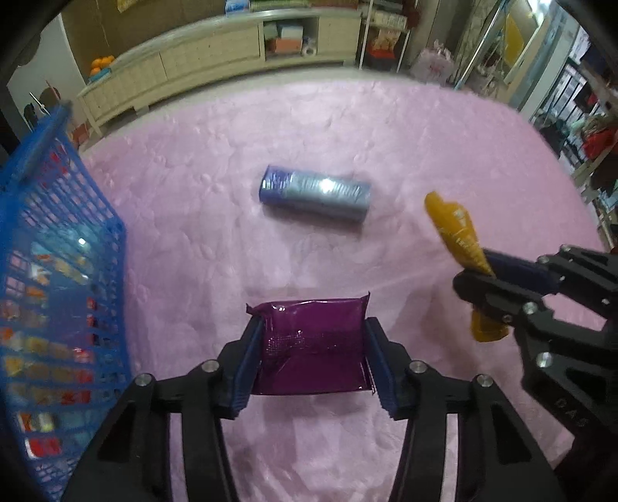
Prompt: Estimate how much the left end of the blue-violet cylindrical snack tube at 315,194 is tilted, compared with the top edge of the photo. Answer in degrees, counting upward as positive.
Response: 12

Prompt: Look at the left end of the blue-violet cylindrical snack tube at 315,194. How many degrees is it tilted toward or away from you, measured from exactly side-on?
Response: 4° away

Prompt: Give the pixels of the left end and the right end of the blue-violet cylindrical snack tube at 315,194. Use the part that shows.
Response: 259,183 and 369,206

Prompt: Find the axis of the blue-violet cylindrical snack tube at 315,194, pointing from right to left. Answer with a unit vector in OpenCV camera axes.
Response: (-0.98, -0.22, 0.04)

